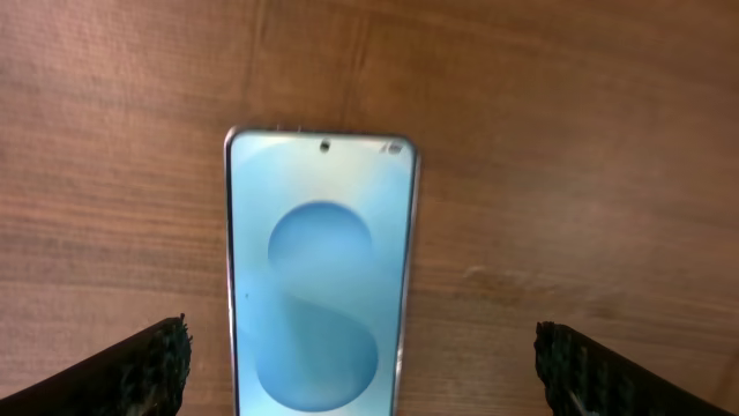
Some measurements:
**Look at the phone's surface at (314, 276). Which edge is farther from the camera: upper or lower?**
The lower edge

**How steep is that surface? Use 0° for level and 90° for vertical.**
0 deg

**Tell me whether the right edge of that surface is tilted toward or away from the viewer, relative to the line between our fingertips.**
Away from the viewer

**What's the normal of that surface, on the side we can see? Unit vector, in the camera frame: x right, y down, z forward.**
x=0.17, y=0.24, z=-0.96

